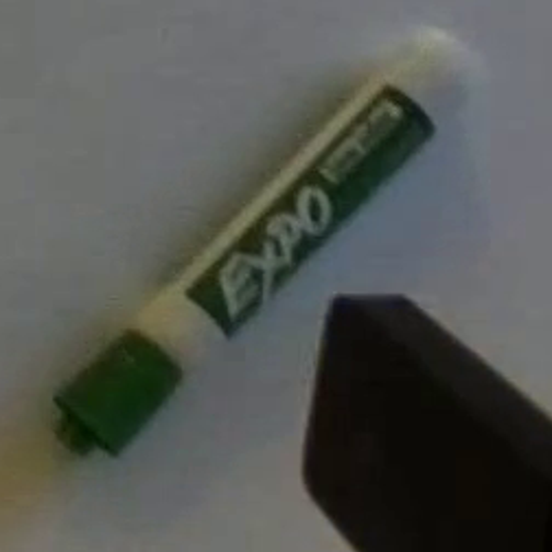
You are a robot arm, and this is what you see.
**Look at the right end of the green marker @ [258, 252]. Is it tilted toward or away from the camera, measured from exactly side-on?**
Away

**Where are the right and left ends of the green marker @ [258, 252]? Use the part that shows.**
[465, 48] and [65, 442]

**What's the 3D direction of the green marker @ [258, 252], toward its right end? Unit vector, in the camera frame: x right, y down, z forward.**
(0.66, -0.71, 0.26)

